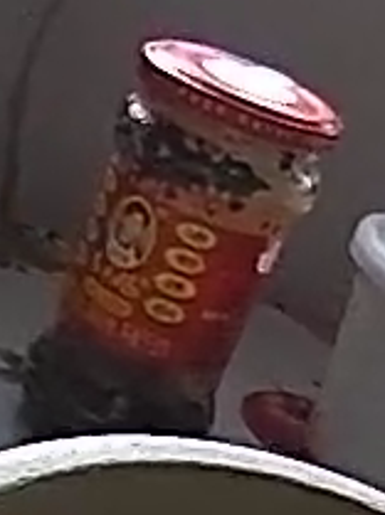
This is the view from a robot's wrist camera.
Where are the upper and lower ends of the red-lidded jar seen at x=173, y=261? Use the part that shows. x=263, y=63 and x=80, y=459
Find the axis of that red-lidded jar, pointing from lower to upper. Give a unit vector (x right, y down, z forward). [0.40, -0.85, -0.33]
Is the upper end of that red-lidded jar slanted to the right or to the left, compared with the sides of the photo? To the right.
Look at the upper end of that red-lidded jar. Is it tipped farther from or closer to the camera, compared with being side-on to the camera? Closer to the camera.
